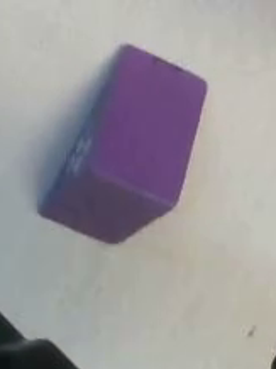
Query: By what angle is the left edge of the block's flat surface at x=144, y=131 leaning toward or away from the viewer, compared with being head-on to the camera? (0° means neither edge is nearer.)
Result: 24 deg toward
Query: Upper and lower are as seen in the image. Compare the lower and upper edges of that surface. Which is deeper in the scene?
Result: upper
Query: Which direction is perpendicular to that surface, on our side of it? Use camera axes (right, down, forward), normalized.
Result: [0.35, -0.44, -0.83]
